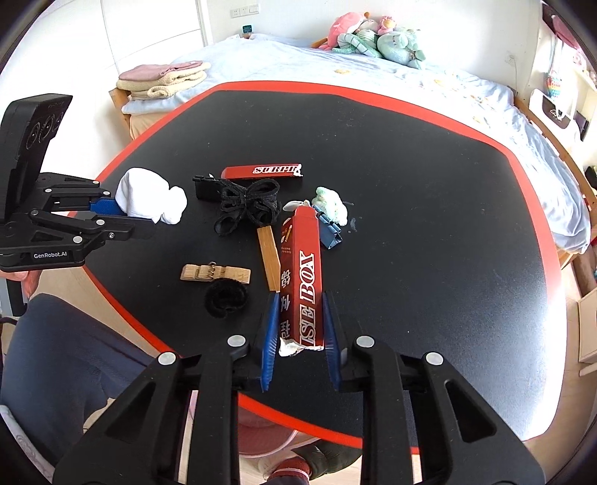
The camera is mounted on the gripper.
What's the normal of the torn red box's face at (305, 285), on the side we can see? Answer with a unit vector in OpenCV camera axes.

x=0.25, y=-0.49, z=-0.84

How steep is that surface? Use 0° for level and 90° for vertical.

17°

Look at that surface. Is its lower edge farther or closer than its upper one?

closer

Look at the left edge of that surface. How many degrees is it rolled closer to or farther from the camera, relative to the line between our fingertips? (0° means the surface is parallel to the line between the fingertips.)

14° closer to the camera

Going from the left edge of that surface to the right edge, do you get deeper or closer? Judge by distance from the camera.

deeper

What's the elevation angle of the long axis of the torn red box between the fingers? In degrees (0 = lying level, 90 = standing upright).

4°

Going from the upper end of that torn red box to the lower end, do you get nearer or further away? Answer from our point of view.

nearer

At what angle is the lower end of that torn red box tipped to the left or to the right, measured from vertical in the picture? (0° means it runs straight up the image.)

1° to the left

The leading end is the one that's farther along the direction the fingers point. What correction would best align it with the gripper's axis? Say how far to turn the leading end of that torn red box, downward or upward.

turn it 45° downward

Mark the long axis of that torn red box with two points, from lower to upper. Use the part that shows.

(300, 349) and (301, 204)

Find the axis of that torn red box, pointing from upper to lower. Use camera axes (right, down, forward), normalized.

x=-0.01, y=0.87, z=-0.50

